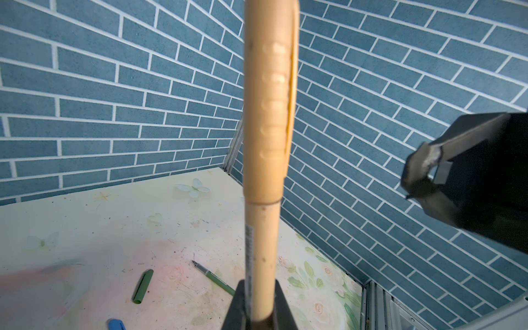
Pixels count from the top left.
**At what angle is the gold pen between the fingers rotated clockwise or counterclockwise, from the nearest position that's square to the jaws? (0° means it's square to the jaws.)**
clockwise by 2 deg

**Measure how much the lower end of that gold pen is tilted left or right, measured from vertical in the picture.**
left by 3 deg

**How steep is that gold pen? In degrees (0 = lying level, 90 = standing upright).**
66 deg

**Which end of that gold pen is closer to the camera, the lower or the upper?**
upper

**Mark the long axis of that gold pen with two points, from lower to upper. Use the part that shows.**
<257, 322> and <272, 0>

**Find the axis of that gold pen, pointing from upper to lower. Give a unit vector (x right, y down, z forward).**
x=-0.05, y=0.97, z=0.23

